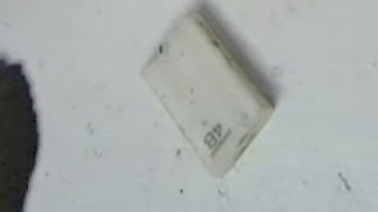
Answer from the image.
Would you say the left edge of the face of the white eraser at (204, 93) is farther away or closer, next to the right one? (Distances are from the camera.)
farther away
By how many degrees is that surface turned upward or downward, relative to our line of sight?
4° up
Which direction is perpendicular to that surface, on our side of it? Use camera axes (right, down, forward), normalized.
[-0.48, -0.06, -0.88]
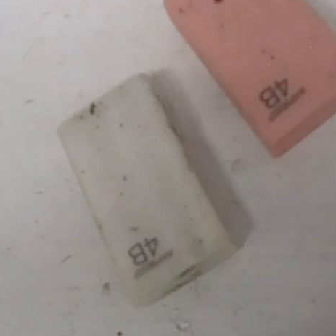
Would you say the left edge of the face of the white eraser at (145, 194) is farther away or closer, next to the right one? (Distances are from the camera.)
farther away
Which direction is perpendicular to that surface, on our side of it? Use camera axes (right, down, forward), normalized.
[-0.30, -0.32, -0.90]
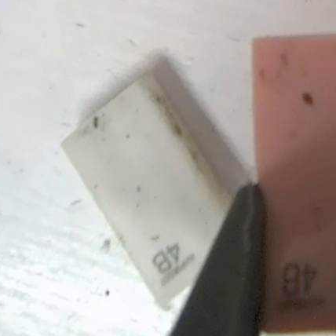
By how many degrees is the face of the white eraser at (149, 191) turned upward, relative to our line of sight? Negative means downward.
-18
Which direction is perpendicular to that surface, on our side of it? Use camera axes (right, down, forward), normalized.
[-0.27, 0.26, -0.93]
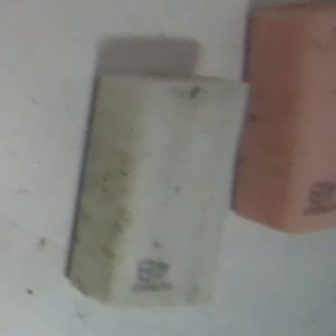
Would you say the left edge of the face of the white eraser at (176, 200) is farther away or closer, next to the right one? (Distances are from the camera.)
closer
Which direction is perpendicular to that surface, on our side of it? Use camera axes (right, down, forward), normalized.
[0.79, 0.28, -0.55]
